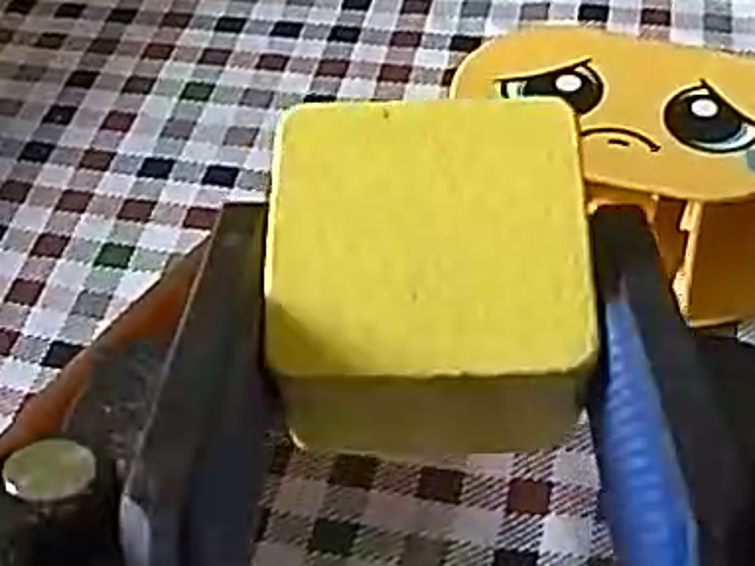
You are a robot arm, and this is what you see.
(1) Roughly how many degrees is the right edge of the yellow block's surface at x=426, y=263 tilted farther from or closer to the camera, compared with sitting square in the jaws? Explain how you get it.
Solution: Normal (right, down, forward): (-0.05, -0.39, -0.92)
Line between the fingertips: (1.00, 0.01, -0.03)
Result: 1 degree closer.
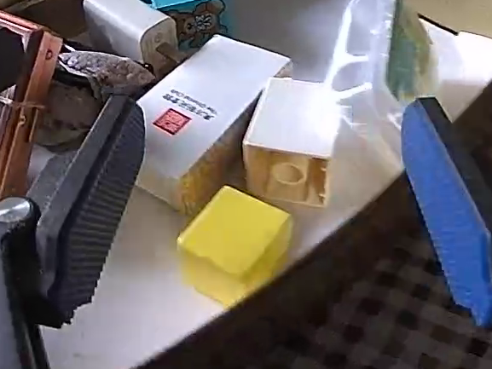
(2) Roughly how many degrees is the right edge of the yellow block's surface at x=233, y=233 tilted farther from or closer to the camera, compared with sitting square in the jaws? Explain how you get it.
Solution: Normal (right, down, forward): (-0.03, -0.58, -0.81)
Line between the fingertips: (1.00, 0.01, -0.04)
Result: 0 degrees.
